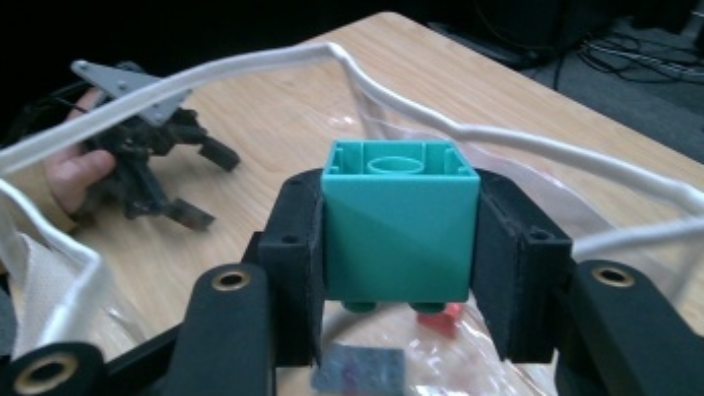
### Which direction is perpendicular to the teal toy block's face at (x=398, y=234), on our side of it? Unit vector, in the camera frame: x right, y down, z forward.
[-0.03, 0.27, -0.96]

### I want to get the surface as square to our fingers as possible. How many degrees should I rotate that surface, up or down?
turn it down by 6 deg

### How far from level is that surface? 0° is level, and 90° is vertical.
58 deg

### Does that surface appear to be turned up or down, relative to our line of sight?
down

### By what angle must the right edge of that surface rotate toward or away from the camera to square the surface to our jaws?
turn it away from the camera by 2 deg

